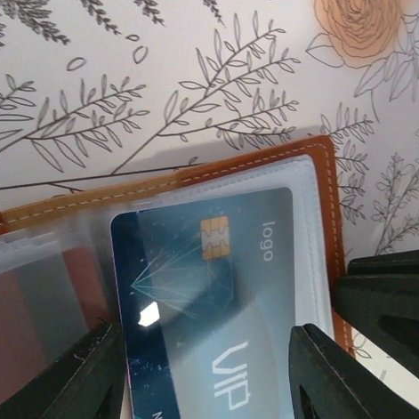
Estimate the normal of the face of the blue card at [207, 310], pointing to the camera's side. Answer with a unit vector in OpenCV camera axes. [0.46, 0.12, -0.88]
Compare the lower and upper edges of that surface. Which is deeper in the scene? Lower
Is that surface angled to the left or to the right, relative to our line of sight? Right
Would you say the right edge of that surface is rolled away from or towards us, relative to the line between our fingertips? Away
